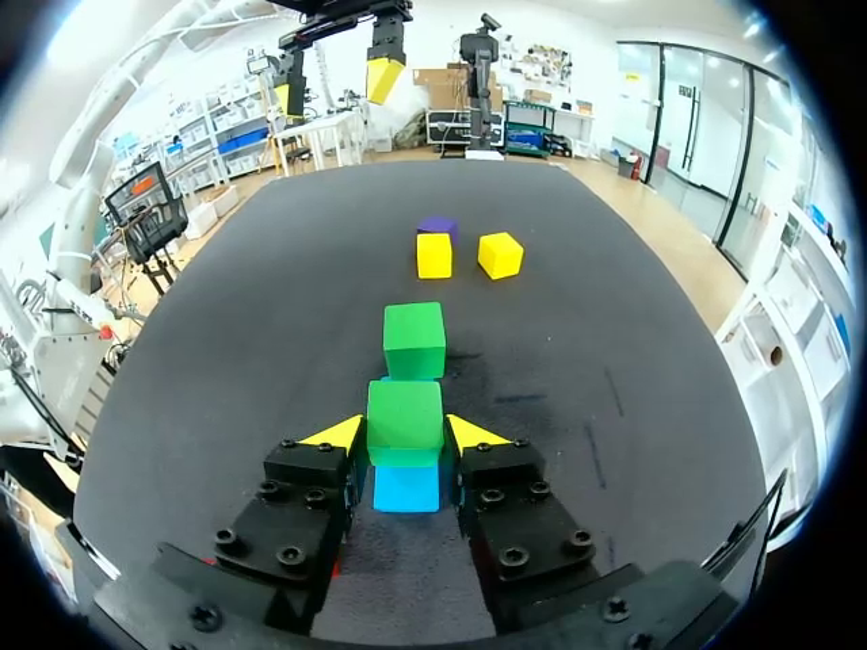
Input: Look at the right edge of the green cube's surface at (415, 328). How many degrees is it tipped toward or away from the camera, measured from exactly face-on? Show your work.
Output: Normal (right, down, forward): (-0.01, -0.62, -0.79)
Result: Toward the camera by 4°.
